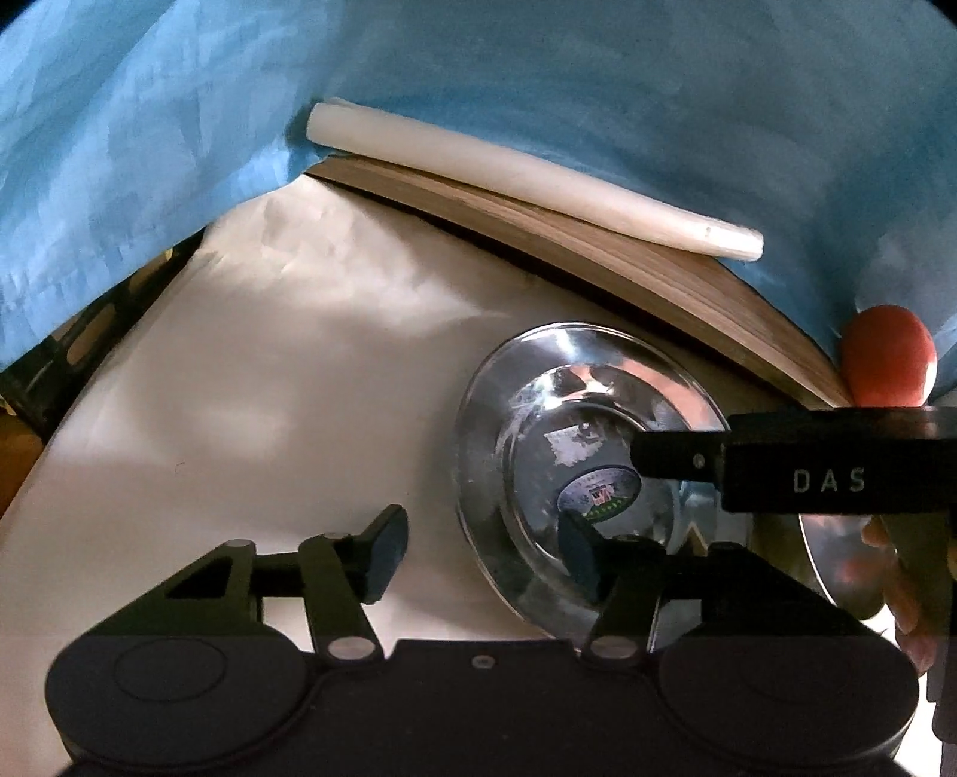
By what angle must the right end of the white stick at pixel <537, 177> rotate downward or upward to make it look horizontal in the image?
turn it 17 degrees up
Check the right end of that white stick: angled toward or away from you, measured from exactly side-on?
away
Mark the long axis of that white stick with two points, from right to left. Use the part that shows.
<754, 269> and <306, 129>
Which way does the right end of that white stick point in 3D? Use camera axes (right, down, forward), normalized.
x=0.96, y=0.20, z=0.20
